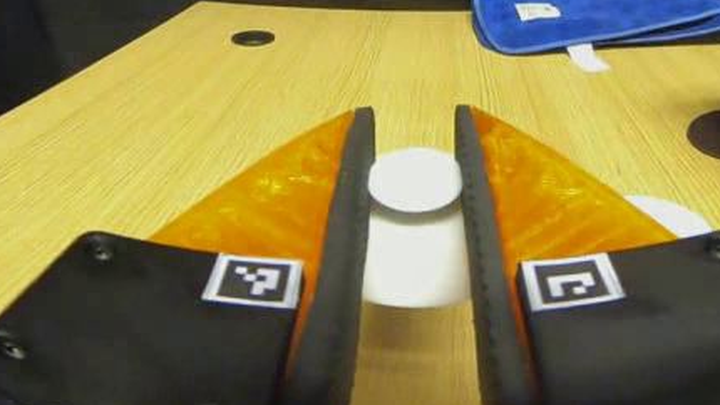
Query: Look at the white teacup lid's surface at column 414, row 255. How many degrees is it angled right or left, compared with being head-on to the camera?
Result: 0 degrees
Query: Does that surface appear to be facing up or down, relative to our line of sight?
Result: Up
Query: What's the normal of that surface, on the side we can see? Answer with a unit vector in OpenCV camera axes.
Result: x=-0.05, y=-0.67, z=-0.74
